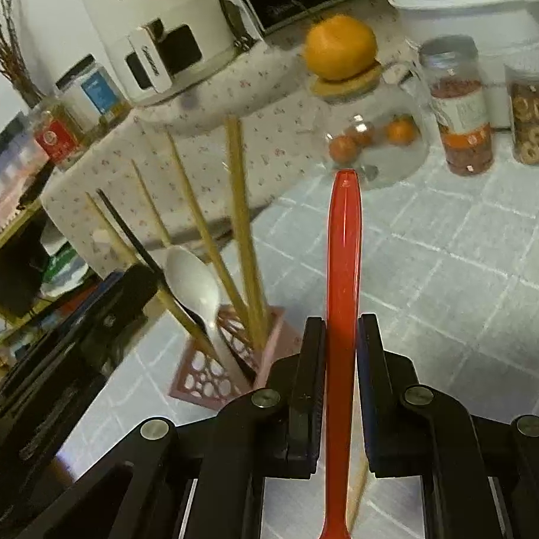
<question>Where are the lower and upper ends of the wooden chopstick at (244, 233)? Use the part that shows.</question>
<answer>(264, 349) and (230, 115)</answer>
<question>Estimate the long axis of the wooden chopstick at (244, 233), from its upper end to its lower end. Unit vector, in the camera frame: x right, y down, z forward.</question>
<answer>x=0.11, y=0.84, z=0.53</answer>
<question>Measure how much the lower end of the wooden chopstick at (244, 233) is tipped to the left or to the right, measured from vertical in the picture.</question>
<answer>8 degrees to the right</answer>
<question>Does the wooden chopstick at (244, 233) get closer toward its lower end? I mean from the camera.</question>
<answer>no</answer>
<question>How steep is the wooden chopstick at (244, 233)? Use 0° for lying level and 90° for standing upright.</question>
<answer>62 degrees</answer>
